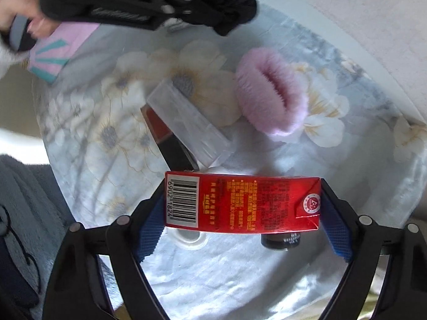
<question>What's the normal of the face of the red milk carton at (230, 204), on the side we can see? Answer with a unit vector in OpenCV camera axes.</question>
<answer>x=-0.15, y=-0.13, z=-0.98</answer>
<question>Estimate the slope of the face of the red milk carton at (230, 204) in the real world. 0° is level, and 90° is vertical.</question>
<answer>5 degrees</answer>
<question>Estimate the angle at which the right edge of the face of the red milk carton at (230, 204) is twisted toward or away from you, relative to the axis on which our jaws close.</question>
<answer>0 degrees</answer>
